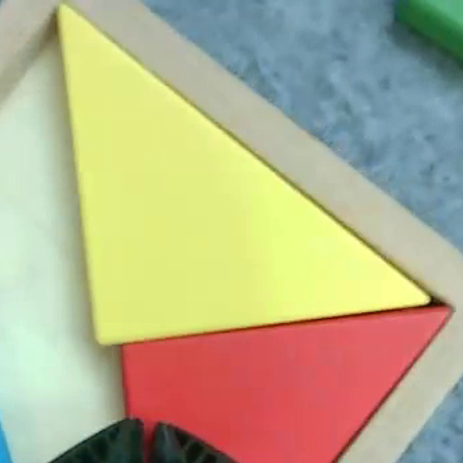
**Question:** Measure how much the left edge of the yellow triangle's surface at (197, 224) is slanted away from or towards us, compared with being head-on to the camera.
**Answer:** 2° towards

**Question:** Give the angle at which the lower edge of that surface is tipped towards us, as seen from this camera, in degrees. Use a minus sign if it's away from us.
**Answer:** 8

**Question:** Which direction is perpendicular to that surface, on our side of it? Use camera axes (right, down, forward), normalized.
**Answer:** (0.09, -0.13, -0.99)

